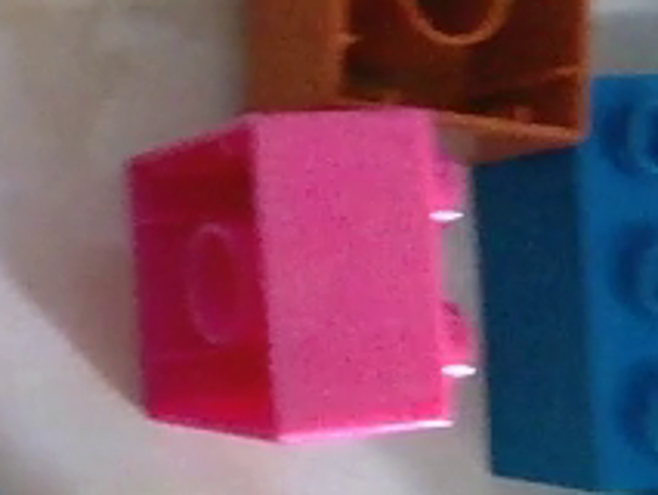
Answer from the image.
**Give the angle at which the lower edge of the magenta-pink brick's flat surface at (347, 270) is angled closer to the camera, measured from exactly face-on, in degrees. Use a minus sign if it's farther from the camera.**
4

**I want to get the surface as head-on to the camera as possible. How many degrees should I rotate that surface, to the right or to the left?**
turn it to the left by 30°

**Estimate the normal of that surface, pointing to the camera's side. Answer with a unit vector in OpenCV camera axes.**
x=0.49, y=-0.07, z=-0.87

